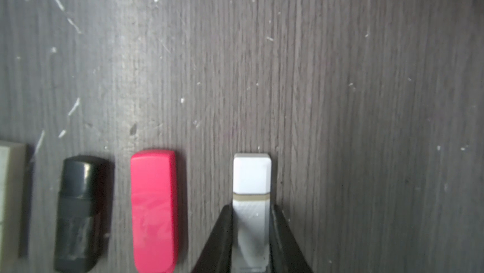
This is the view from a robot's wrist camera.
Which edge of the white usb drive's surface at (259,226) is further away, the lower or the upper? The lower edge.
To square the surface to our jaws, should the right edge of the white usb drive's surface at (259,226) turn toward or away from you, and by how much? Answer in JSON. {"turn": "toward", "degrees": 3}
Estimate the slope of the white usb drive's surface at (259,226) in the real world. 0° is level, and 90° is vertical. 3°.
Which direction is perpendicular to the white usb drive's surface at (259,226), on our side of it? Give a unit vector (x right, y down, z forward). [-0.01, 0.17, -0.99]
